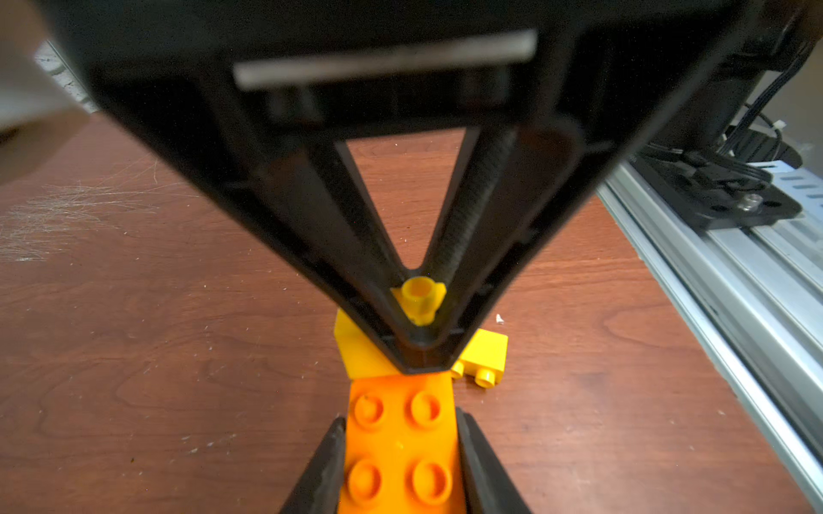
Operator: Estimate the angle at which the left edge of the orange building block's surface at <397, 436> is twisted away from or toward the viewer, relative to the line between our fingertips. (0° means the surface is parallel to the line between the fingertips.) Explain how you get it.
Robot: Normal (right, down, forward): [-0.06, -0.68, -0.73]
Line between the fingertips: [1.00, 0.00, 0.02]
Result: 4 deg away.
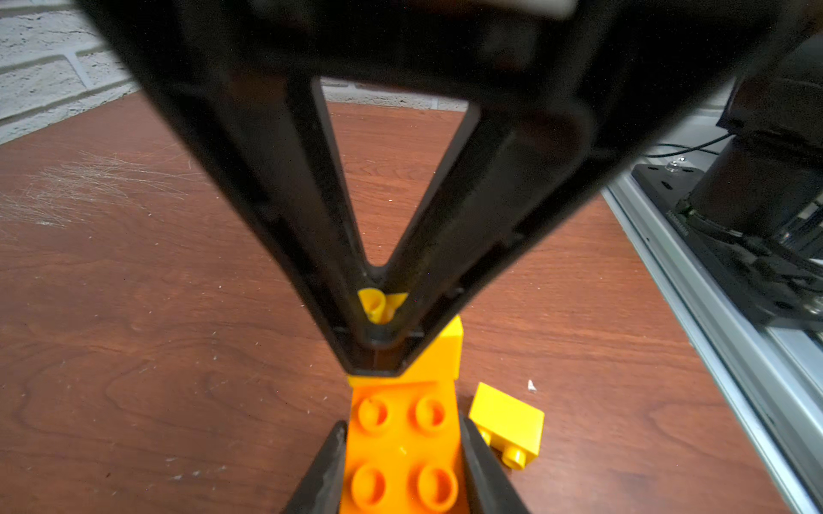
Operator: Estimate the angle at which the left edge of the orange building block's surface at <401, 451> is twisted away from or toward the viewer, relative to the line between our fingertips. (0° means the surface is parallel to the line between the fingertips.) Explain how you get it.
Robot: Normal (right, down, forward): [-0.02, -0.75, -0.66]
Line between the fingertips: [1.00, 0.00, 0.02]
Result: 2 deg away.
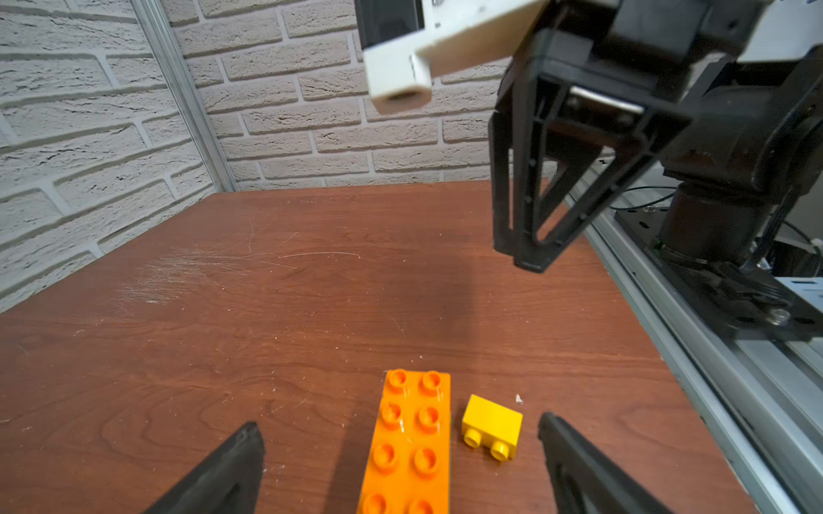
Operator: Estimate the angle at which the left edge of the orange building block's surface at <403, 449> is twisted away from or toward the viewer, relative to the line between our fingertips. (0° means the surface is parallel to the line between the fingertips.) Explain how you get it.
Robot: Normal (right, down, forward): [-0.11, -0.86, -0.50]
Line between the fingertips: [1.00, 0.00, 0.02]
Result: 7 deg away.
